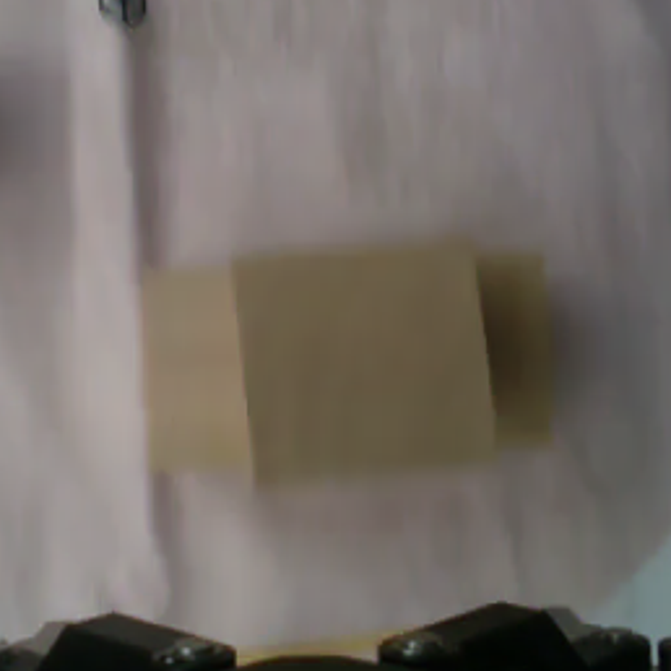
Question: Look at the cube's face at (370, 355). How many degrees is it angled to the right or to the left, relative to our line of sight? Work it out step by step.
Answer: Normal (right, down, forward): [0.07, -0.04, -1.00]
Result: 6° right

